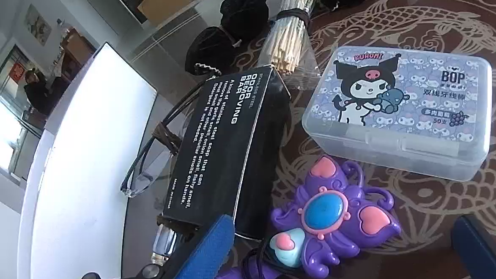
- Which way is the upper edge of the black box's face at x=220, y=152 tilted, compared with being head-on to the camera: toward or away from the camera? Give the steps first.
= Normal (right, down, forward): (-0.55, -0.48, -0.69)
Result: away
